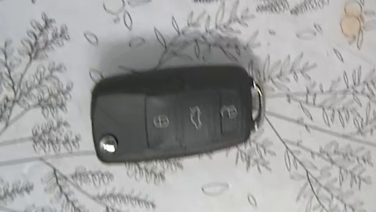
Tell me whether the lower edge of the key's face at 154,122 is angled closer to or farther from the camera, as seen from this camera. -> Farther from the camera.
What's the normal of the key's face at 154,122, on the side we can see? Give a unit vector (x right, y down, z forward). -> x=0.04, y=0.30, z=-0.95
